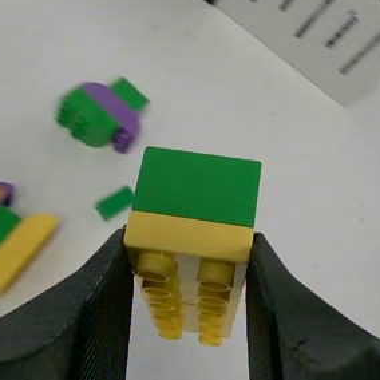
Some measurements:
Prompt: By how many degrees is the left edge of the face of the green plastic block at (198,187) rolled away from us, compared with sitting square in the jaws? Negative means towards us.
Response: -1

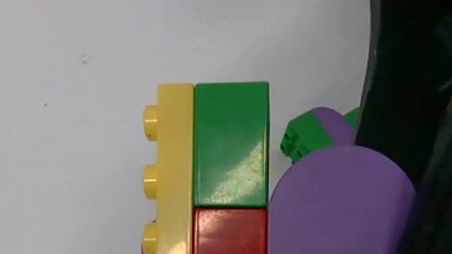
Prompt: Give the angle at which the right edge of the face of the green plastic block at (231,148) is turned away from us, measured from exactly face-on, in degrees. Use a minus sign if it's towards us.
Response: -5

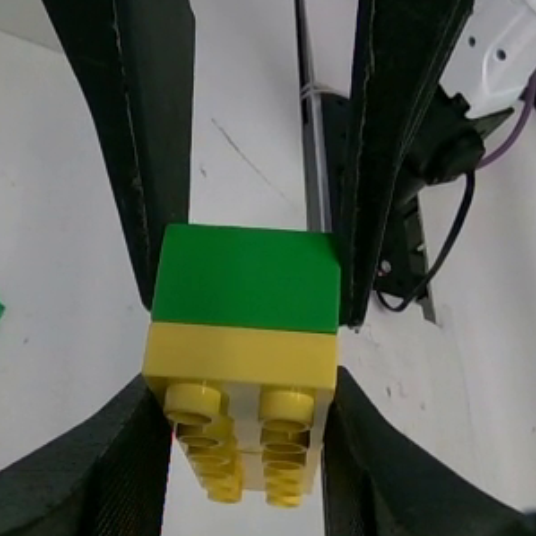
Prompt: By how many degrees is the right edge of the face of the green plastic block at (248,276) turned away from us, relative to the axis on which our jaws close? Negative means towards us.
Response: 0

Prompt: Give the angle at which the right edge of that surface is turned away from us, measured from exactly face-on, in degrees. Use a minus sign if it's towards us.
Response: -2

